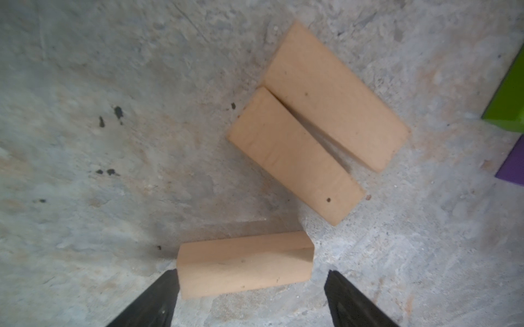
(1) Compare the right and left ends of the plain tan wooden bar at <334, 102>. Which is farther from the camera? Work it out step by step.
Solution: Ends: right <398, 156>; left <275, 51>
Axis, left to right (right, down, forward): x=0.82, y=0.46, z=0.32
Result: the right end
